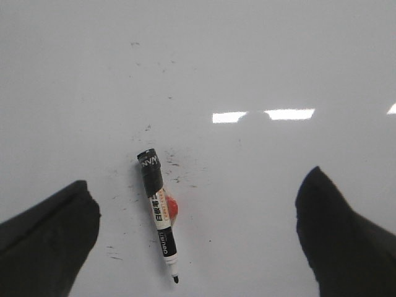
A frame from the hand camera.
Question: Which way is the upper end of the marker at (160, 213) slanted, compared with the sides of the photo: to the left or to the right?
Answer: To the left

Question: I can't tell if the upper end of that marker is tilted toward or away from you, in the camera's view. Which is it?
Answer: Toward me

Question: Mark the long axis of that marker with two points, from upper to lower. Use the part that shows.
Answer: (147, 149) and (176, 283)

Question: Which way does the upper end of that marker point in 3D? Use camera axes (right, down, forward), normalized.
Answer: [-0.20, -0.97, -0.14]

